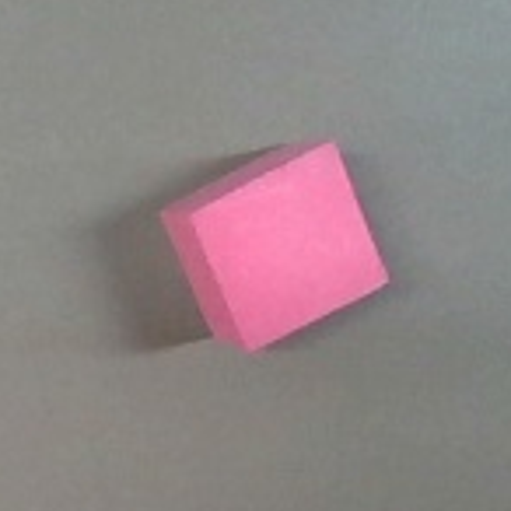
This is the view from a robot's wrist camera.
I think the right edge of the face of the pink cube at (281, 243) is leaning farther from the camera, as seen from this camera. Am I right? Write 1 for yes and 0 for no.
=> 1
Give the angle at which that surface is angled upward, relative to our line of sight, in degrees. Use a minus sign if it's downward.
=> -2
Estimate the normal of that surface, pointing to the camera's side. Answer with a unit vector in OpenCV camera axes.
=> (0.21, 0.04, -0.98)
